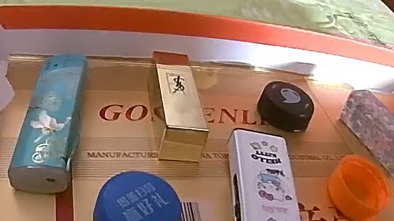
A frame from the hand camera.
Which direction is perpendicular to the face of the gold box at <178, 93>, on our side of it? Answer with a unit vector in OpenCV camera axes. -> (0.22, -0.77, -0.60)
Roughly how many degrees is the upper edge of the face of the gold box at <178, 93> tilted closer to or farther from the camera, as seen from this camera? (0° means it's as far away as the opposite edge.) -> 54° farther.
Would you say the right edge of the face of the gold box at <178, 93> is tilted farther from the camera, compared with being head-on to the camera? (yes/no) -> Yes.
